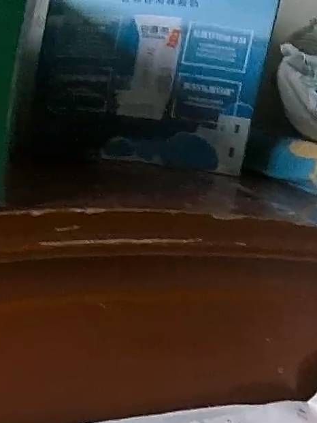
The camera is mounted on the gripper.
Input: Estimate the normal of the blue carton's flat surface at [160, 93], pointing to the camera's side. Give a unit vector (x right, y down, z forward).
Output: [-0.10, 0.19, -0.98]
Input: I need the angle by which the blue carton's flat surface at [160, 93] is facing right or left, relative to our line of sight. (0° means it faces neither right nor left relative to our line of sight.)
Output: Left by 6°.
